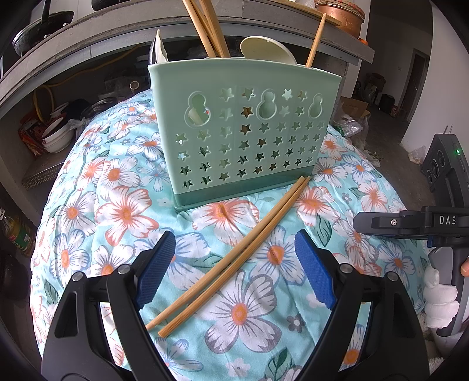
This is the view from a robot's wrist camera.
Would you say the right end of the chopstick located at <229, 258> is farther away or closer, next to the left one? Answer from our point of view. Farther away.
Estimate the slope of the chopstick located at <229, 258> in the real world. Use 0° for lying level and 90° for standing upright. 1 degree.
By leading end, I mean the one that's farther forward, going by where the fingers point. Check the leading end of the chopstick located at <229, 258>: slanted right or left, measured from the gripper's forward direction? Right.
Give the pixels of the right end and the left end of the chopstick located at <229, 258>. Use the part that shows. <303, 177> and <147, 329>
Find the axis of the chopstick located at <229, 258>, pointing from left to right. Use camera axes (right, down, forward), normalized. (0.67, -0.53, 0.53)
